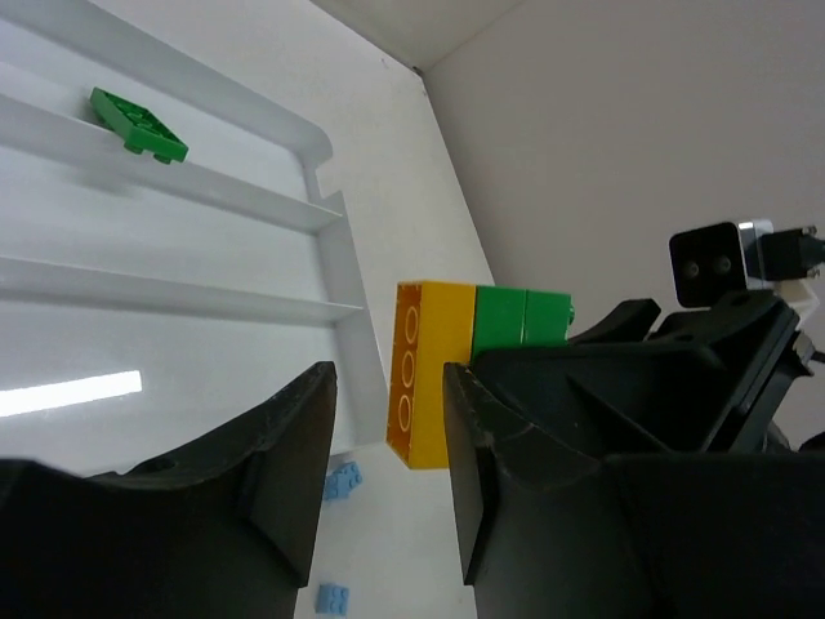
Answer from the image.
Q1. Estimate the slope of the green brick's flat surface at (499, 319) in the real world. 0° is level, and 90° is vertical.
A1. 44 degrees.

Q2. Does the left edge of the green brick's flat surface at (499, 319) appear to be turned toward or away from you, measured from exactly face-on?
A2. Toward.

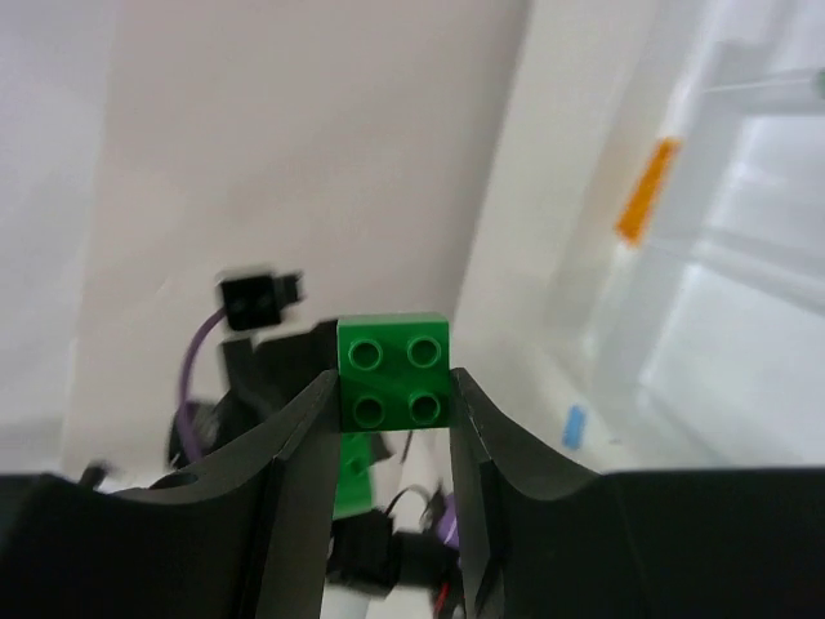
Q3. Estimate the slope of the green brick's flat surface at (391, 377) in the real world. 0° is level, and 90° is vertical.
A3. 84 degrees.

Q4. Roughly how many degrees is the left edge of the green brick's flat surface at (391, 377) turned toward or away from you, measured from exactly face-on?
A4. Toward by 1 degree.

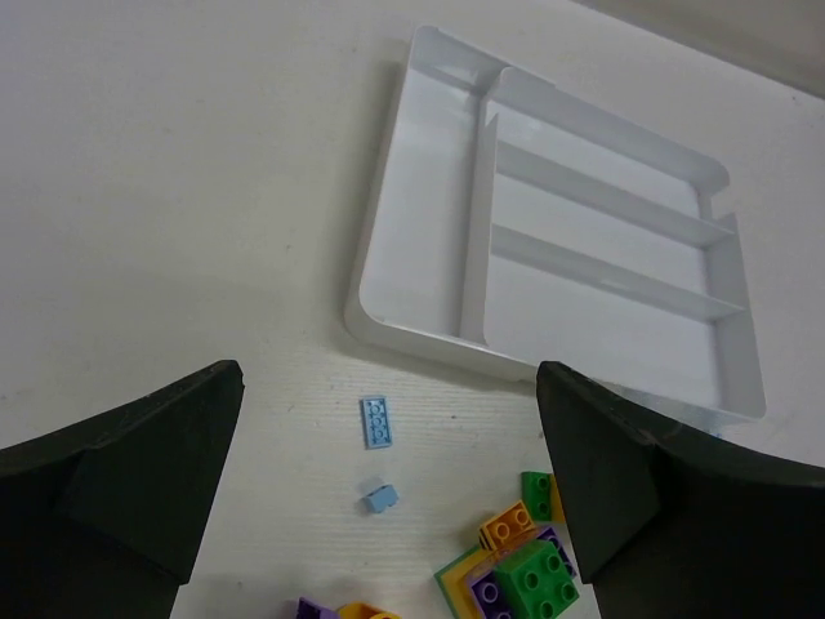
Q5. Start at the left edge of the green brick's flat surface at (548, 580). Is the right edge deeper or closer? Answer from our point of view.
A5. Deeper.

